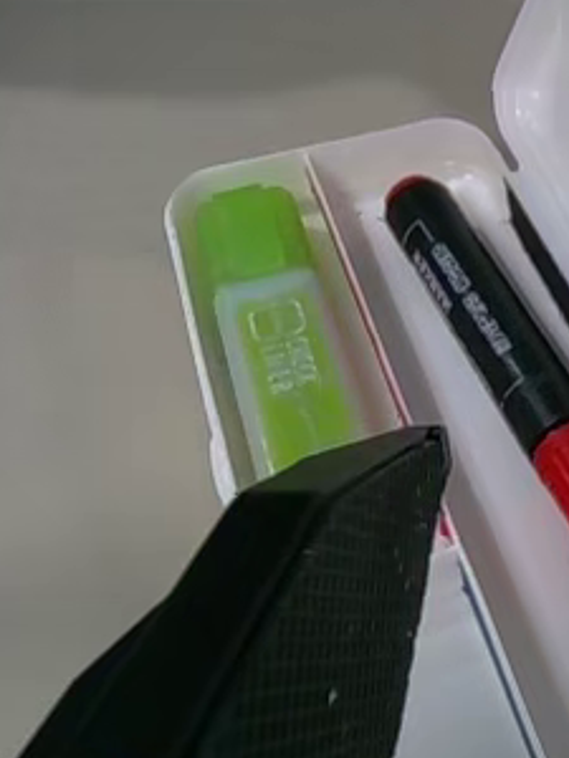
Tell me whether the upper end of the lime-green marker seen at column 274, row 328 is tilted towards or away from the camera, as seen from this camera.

away from the camera

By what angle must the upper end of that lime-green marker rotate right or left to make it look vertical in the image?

turn it 16 degrees right

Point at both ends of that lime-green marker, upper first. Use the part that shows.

column 235, row 188 and column 312, row 463

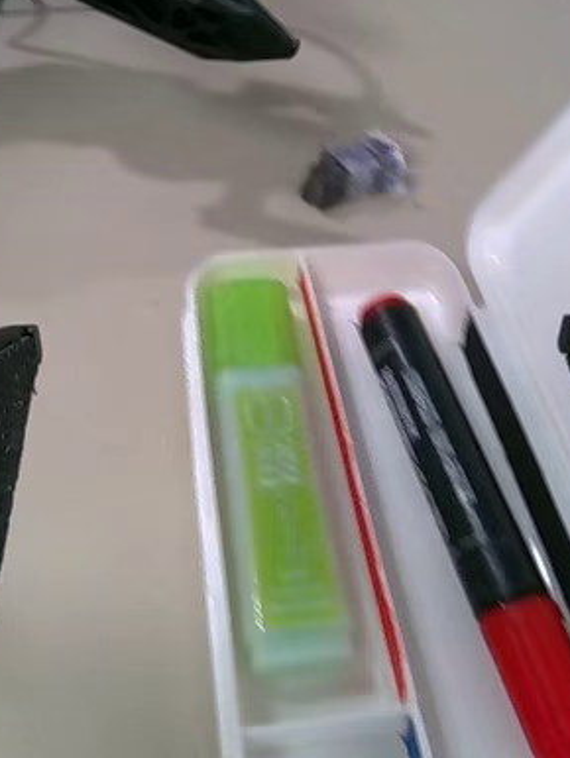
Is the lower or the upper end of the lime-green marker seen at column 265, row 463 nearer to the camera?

the lower end

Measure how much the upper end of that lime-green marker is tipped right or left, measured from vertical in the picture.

8 degrees left

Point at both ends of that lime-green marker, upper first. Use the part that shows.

column 240, row 276 and column 294, row 670

